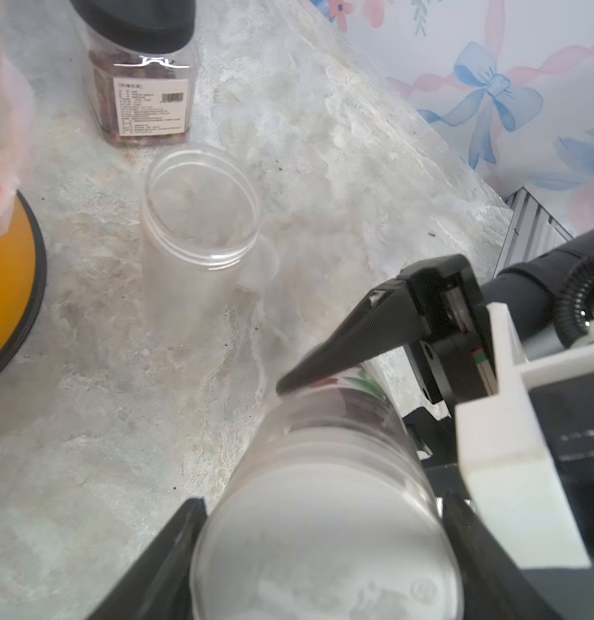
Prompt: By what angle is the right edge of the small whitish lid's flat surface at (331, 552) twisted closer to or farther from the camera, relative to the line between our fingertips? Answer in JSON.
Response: {"direction": "closer", "degrees": 3}

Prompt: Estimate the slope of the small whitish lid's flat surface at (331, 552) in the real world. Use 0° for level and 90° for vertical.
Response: 34°.

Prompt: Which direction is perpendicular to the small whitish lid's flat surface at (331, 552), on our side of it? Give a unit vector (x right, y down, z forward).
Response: [-0.12, 0.02, -0.99]

